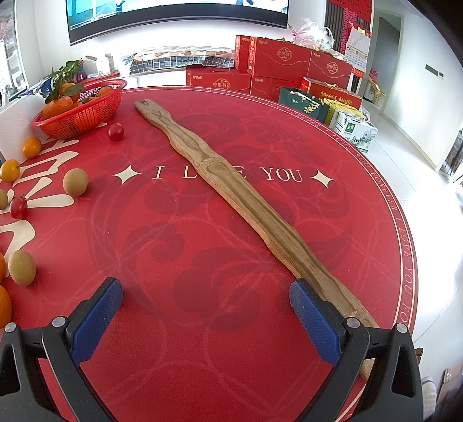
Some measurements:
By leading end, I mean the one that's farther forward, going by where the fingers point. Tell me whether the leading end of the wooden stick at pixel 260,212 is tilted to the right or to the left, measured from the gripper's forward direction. left
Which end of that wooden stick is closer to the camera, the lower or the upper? lower
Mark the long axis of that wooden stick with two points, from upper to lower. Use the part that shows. 135,102 and 367,337
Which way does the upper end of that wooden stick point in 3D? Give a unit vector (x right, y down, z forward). x=-0.61, y=-0.65, z=0.46
